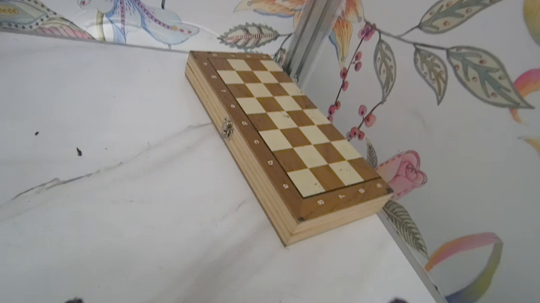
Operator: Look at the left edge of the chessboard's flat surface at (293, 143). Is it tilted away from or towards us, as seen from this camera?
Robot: Towards
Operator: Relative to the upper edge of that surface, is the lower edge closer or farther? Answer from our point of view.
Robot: Closer
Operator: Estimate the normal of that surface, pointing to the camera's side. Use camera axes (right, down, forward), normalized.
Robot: x=0.34, y=-0.72, z=-0.61
